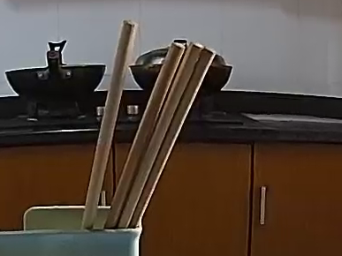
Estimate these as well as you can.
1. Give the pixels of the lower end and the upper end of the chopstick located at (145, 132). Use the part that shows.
(112, 226) and (179, 39)
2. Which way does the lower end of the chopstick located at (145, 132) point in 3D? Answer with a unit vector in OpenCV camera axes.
(-0.33, 0.89, 0.31)
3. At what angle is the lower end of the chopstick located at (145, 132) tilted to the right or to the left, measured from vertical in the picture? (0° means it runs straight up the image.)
20 degrees left
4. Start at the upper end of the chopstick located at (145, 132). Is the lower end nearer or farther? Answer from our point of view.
farther
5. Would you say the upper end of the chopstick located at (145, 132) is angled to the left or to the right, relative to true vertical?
right
